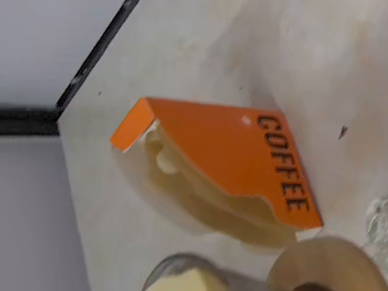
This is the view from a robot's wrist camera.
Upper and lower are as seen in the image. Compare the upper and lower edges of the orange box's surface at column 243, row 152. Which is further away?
The upper edge.
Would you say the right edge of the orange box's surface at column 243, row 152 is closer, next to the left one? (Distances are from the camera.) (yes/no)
No.
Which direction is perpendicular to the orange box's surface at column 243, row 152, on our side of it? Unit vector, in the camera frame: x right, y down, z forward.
(0.47, -0.55, -0.69)
